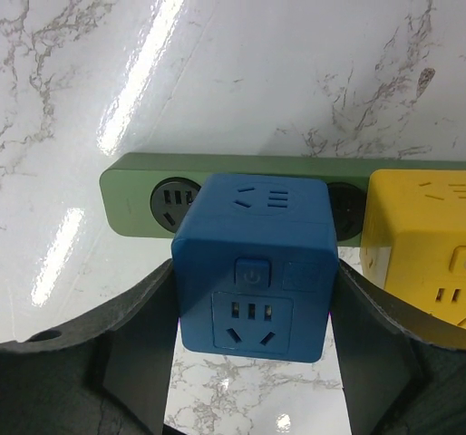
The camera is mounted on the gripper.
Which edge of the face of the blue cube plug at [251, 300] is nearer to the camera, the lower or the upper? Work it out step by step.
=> Normal (right, down, forward): (-0.16, 0.45, -0.88)
Result: the upper edge
